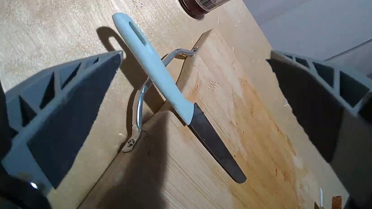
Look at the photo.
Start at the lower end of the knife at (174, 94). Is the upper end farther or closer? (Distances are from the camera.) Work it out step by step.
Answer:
Ends: upper (115, 13); lower (245, 180)
Axis, lower to upper (right, down, forward): [-0.54, -0.67, -0.52]
Result: closer
